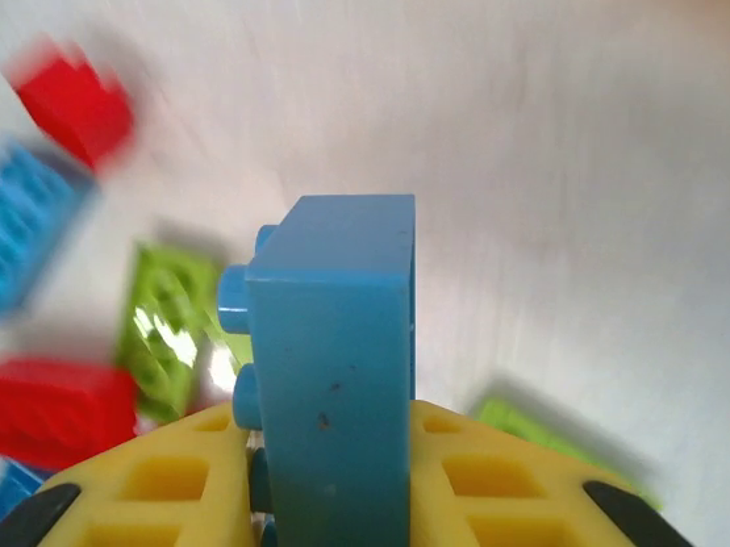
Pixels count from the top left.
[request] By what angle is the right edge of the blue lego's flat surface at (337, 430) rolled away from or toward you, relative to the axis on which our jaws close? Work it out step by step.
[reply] Normal (right, down, forward): [-0.09, 0.37, -0.92]
Line between the fingertips: [1.00, -0.02, 0.07]
Result: Toward by 9°.
